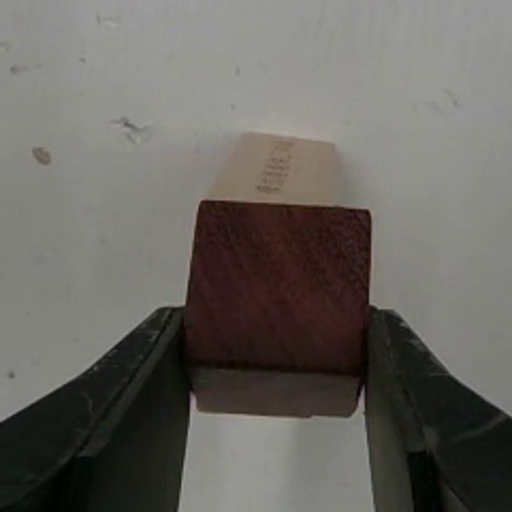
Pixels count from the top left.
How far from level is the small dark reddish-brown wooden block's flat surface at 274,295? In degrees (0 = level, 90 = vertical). 38°
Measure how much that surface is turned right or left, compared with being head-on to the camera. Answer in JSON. {"direction": "none", "degrees": 0}
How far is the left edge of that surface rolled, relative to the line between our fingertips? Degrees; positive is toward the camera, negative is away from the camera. 2
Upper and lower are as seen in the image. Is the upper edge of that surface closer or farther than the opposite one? Farther
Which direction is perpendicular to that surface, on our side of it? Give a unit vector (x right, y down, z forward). (-0.03, -0.33, -0.94)
